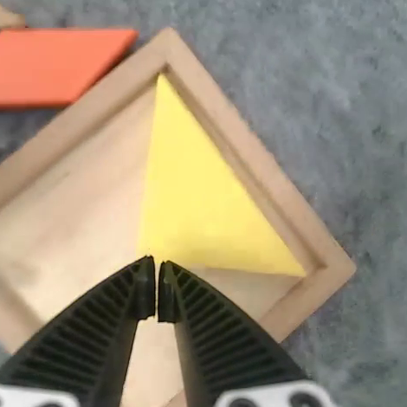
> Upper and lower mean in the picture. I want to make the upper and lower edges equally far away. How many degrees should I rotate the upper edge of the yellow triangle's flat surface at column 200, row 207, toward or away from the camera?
turn it 4° away from the camera
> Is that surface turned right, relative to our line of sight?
yes
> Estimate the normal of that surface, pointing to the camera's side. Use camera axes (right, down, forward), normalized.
x=0.16, y=0.05, z=-0.99
